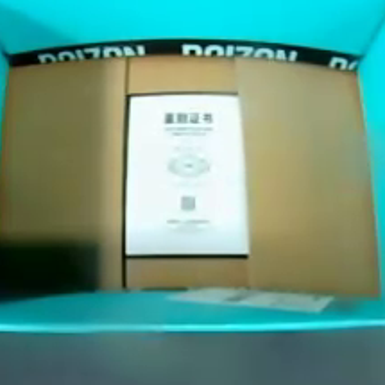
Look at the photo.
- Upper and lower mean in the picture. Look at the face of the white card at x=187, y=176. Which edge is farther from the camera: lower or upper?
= Upper
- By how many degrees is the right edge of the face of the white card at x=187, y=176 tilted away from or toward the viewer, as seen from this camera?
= 1° toward
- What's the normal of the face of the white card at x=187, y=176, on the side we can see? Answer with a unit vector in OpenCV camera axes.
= x=0.00, y=-0.23, z=-0.97
